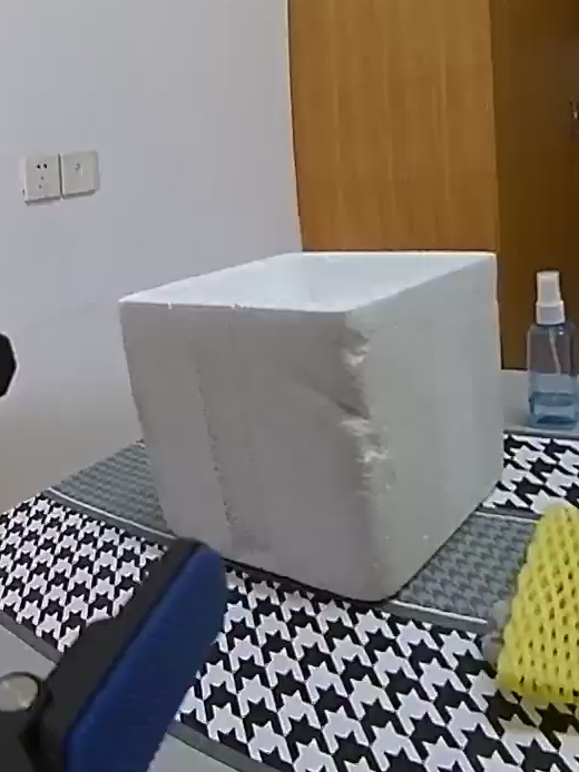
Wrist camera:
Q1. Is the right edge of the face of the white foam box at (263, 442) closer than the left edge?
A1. Yep

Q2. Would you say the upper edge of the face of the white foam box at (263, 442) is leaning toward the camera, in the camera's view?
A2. Yep

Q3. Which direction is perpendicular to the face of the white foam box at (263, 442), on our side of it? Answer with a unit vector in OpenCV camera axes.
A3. [-0.61, 0.31, -0.73]

